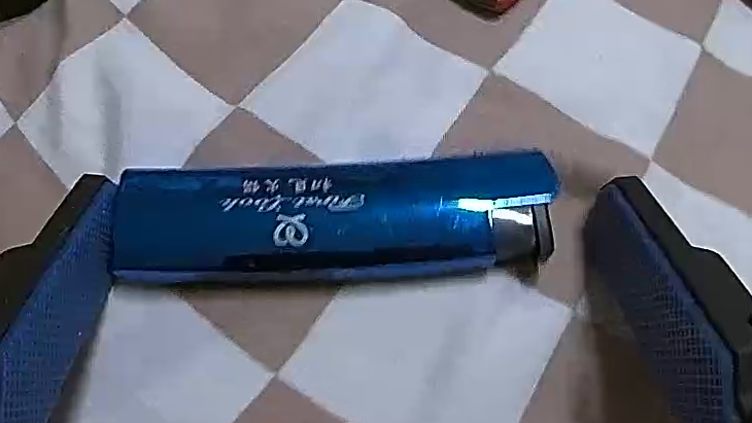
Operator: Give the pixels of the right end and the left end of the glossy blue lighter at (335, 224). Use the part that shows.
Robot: (560, 202) and (109, 227)
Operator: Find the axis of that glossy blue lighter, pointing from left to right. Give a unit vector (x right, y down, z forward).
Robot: (1.00, -0.07, 0.05)
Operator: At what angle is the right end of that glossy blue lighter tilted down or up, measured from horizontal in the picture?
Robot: 3° up.
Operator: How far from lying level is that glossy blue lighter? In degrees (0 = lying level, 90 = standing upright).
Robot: 1°.
